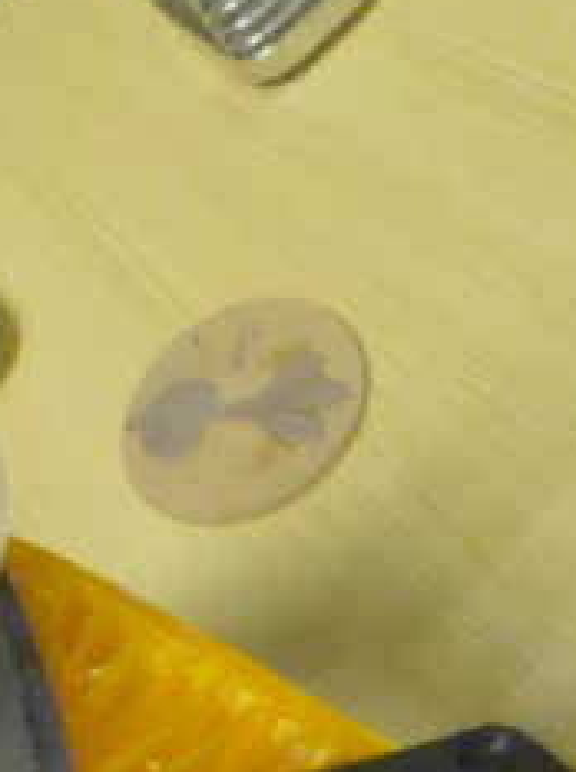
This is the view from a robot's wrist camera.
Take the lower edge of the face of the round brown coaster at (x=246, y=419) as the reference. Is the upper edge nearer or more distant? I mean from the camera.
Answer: more distant
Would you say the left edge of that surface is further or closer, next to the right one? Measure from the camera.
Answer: further
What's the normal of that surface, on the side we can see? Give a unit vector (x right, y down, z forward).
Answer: x=-0.34, y=-0.43, z=-0.84
